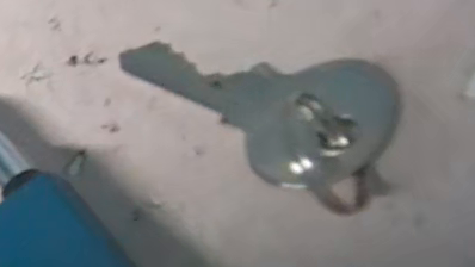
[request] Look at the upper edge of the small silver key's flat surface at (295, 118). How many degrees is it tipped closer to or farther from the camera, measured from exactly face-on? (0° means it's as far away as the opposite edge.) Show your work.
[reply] Normal (right, down, forward): [-0.30, -0.28, -0.91]
Result: farther by 18 deg
